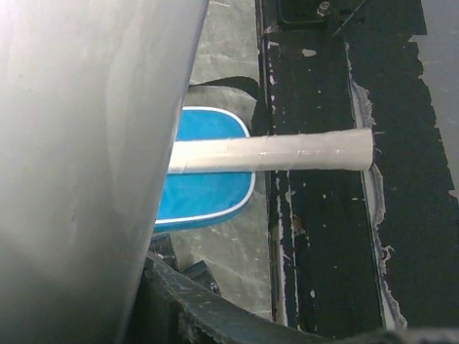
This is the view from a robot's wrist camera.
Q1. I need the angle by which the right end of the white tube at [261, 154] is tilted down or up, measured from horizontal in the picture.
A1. up by 3 degrees

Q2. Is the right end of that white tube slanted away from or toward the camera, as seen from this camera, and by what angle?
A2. away from the camera by 6 degrees

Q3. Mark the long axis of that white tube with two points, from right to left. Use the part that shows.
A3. [373, 149] and [168, 159]

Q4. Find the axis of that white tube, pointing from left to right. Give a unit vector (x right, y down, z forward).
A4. x=1.00, y=-0.03, z=0.04

